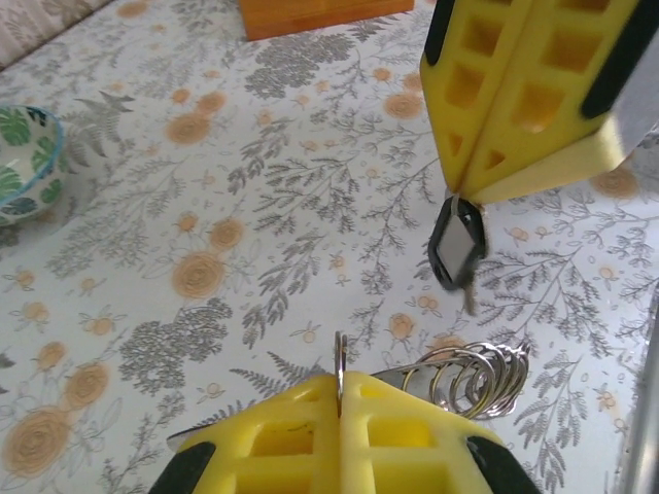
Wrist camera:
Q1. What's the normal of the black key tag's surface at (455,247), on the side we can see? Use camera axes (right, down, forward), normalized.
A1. [-0.90, 0.37, -0.23]

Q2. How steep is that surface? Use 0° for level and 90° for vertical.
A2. 87 deg.

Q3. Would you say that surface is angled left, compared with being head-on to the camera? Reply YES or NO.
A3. YES

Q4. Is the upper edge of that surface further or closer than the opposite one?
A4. Closer.

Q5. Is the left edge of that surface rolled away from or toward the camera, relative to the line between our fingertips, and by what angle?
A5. 64 deg away.

